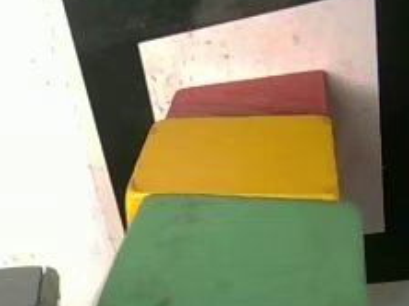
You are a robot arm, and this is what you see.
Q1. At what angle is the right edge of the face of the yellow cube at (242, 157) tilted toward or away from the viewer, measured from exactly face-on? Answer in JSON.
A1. {"direction": "toward", "degrees": 3}

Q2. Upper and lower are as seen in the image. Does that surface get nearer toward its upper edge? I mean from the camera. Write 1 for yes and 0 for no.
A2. 0

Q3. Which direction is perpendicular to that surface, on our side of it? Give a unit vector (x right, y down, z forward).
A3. (-0.05, -0.92, -0.40)

